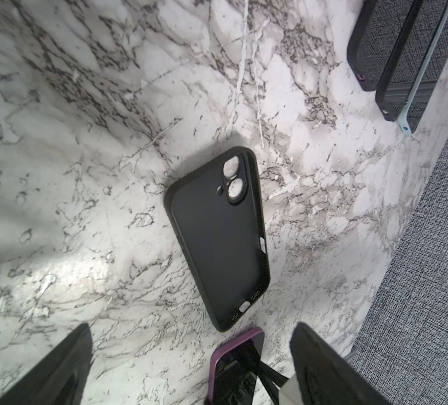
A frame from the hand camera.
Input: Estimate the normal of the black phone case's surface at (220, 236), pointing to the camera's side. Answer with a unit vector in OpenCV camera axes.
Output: x=0.67, y=0.28, z=-0.68
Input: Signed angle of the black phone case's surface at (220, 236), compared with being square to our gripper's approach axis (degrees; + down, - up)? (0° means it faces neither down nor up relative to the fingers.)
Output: -6
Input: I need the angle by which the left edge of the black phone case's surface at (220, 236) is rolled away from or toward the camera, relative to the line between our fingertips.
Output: Toward by 34°.
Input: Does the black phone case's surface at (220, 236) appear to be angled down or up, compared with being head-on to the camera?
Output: Down.
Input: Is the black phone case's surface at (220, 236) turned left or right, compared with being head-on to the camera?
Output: Right.
